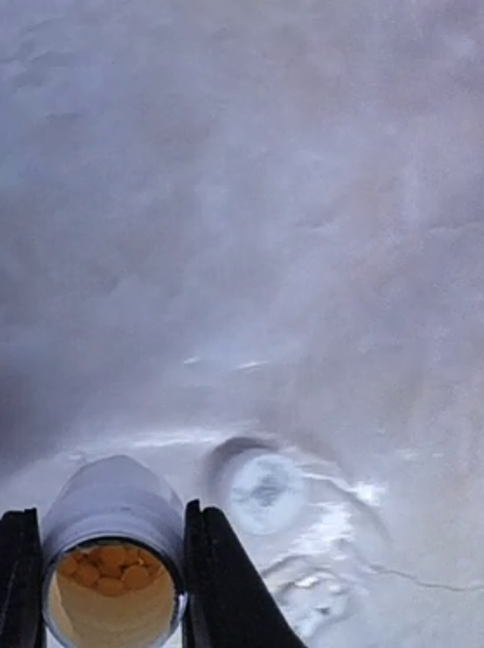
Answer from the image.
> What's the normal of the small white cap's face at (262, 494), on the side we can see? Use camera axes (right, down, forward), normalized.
[0.37, -0.11, -0.92]
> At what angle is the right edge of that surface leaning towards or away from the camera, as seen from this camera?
away by 24°
